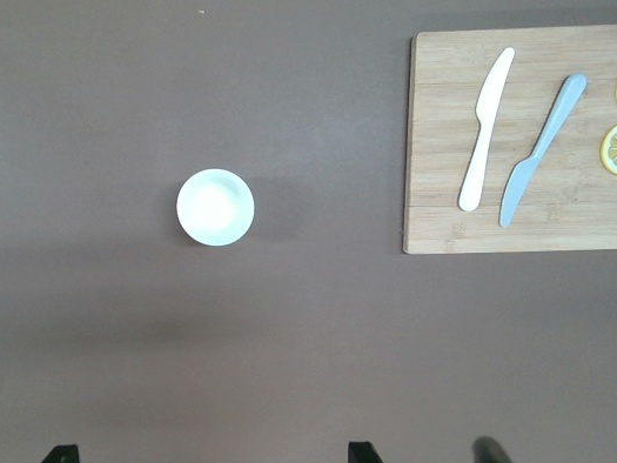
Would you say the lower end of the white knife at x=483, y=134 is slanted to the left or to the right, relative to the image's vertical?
To the left

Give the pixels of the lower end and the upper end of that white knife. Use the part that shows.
x=467, y=211 and x=501, y=47

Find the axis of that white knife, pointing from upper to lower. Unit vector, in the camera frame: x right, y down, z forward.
[-0.13, 0.99, 0.08]

